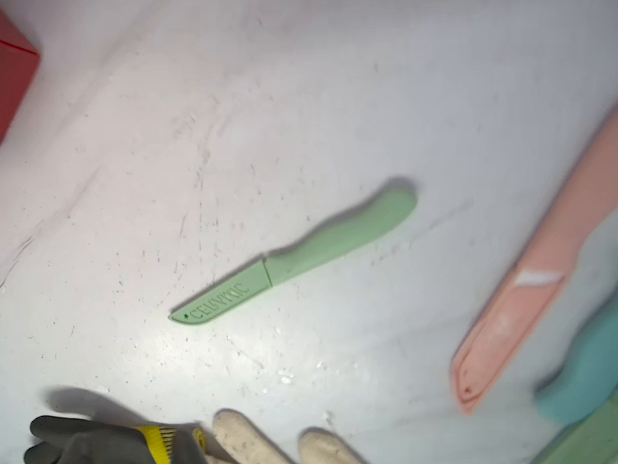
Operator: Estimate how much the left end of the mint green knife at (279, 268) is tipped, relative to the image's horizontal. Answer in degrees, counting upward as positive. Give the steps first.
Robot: Ends: left (172, 323); right (417, 198)
Result: -27
